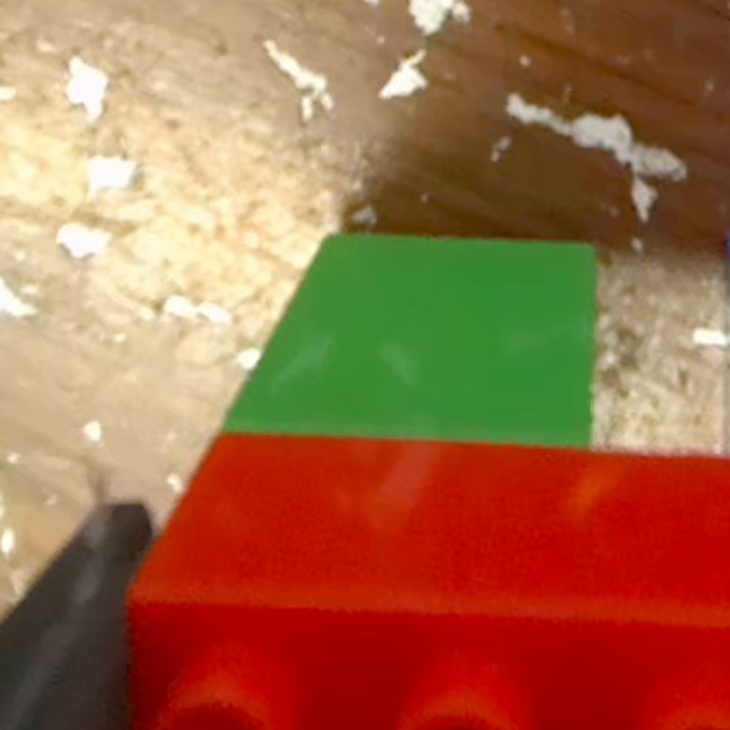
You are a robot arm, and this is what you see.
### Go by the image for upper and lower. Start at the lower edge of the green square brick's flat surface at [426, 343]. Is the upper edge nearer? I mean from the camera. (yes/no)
No

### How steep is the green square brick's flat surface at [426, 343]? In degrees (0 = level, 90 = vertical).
89 deg

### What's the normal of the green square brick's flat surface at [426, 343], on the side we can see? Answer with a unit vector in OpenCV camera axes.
x=-0.01, y=-0.86, z=-0.51

